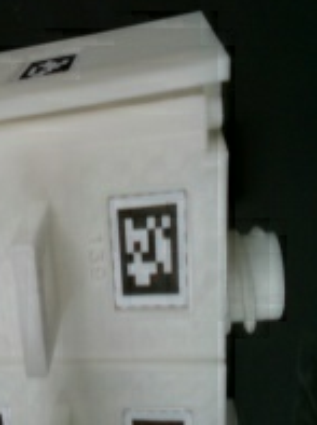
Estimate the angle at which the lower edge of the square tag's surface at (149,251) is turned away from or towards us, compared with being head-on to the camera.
29 degrees away

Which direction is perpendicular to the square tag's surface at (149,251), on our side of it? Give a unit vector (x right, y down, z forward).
x=0.02, y=0.43, z=-0.90

